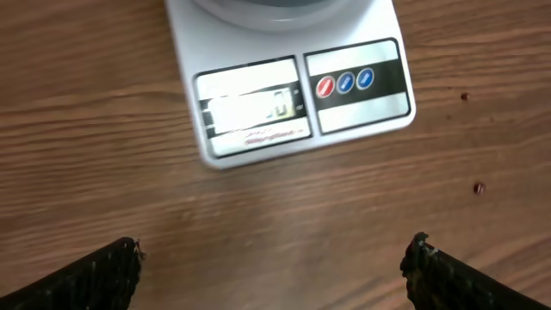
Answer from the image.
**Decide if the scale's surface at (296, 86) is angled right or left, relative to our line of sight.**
right

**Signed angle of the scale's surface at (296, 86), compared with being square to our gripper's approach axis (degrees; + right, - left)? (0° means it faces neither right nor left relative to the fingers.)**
8

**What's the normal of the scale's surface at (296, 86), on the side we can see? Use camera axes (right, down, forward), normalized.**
x=0.12, y=-0.01, z=-0.99

